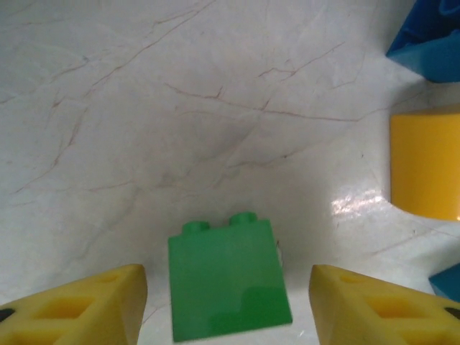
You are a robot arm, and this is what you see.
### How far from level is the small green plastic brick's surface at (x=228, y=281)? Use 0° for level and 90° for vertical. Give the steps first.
Normal (right, down, forward): x=-0.06, y=-0.42, z=-0.90
Up: x=0.04, y=0.26, z=-0.96
Result: 41°

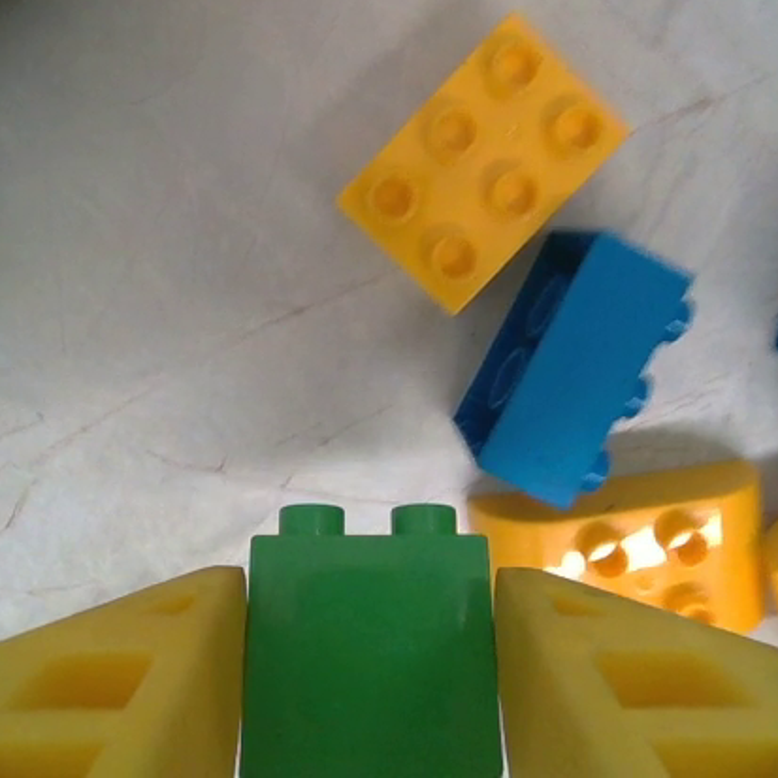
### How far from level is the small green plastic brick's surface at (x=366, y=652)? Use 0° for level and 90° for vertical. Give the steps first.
Normal (right, down, forward): x=0.05, y=-0.28, z=-0.96
Up: x=0.05, y=0.22, z=-0.97
Result: 29°

